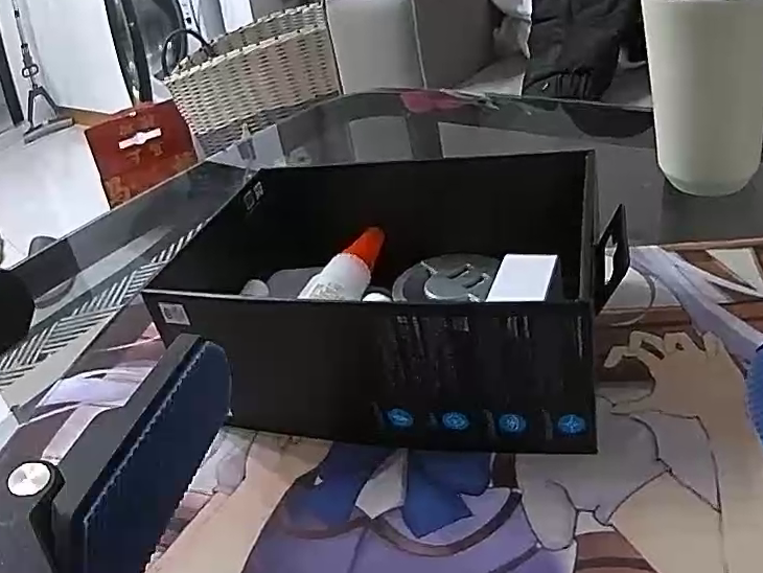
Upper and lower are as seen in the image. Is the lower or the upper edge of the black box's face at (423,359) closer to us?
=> upper
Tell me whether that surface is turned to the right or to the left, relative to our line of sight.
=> left
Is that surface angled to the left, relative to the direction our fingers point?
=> yes
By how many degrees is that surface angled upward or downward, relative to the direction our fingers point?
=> 10 degrees down
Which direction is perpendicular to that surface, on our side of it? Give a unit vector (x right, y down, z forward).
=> (-0.30, 0.57, -0.77)
